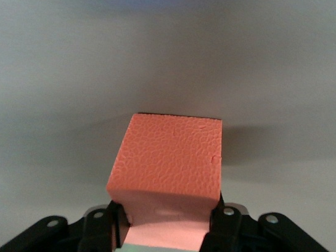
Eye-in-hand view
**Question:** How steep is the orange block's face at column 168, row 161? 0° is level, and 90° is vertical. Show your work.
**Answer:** Normal (right, down, forward): (-0.03, -0.69, -0.72)
Up: (-0.17, 0.66, -0.73)
Result: 85°

